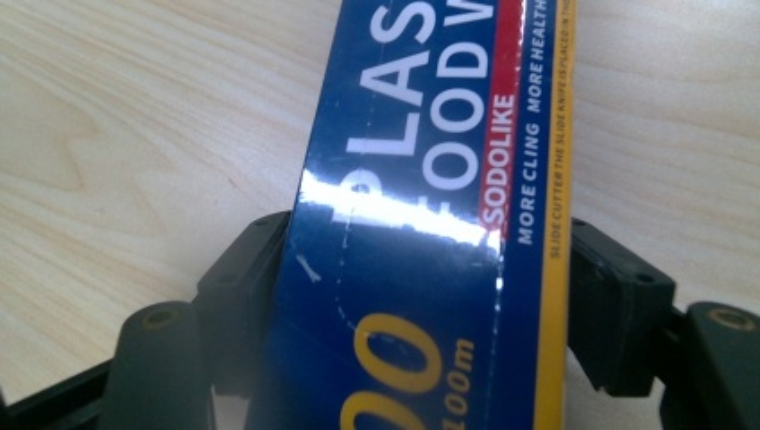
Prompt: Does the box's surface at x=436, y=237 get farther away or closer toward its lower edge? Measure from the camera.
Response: closer

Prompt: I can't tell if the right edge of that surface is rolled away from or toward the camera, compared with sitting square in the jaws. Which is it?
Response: toward the camera

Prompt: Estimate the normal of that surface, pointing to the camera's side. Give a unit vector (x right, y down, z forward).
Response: (-0.23, -0.29, -0.93)

